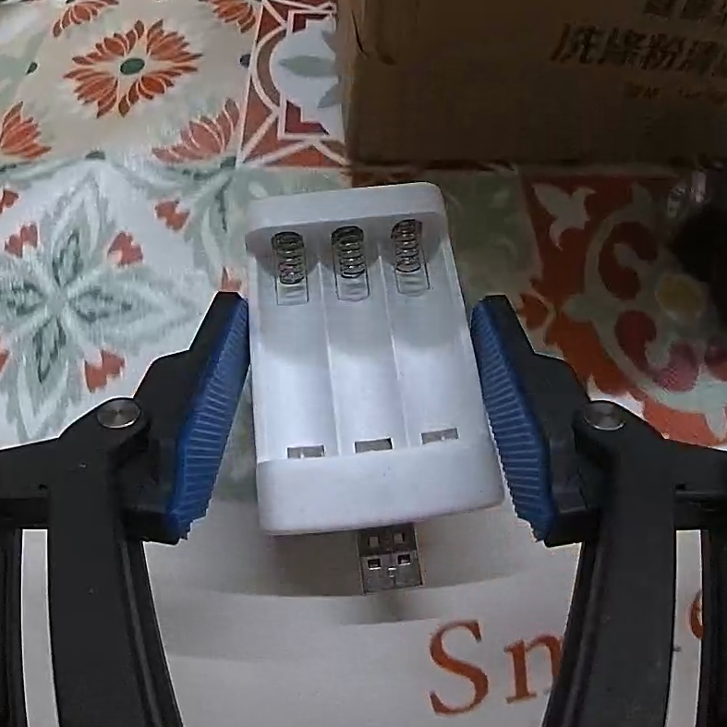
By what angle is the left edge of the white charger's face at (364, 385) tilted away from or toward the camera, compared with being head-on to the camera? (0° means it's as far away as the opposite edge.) 0 degrees
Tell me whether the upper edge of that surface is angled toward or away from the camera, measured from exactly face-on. Away from the camera
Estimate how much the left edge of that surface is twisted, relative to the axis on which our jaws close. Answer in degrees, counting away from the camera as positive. 1
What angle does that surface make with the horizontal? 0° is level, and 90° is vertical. 5 degrees
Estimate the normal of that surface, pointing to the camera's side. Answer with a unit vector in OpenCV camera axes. (0.00, -0.33, -0.94)
